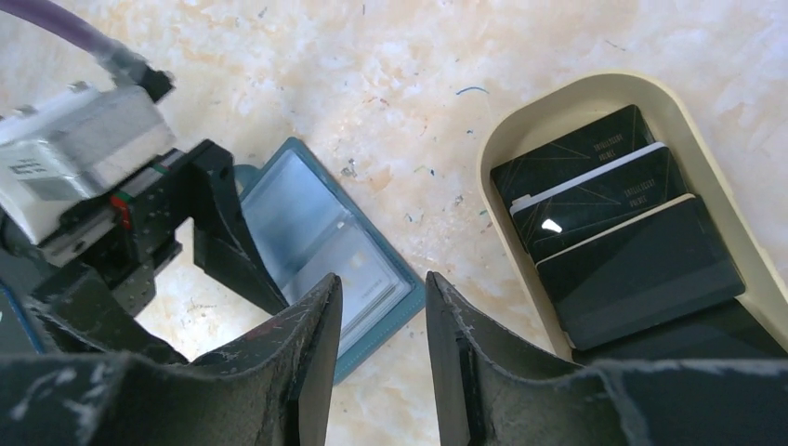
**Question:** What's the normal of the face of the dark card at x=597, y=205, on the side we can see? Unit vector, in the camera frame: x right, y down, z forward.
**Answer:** (-0.32, -0.01, -0.95)

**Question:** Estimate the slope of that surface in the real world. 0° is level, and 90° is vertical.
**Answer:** 3 deg

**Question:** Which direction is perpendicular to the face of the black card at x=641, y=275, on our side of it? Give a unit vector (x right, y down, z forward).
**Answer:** (-0.30, 0.05, -0.95)

